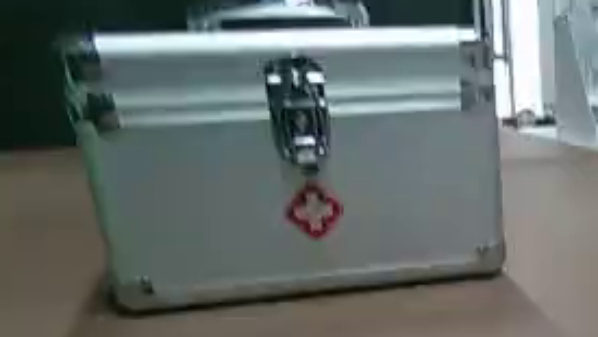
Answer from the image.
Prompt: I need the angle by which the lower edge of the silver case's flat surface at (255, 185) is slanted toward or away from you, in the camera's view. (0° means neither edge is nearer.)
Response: 7° away.

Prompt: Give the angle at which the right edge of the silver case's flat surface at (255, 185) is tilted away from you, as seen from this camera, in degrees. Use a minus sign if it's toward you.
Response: 0

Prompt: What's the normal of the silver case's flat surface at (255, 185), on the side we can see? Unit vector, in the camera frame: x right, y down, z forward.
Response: (0.04, 0.11, -0.99)

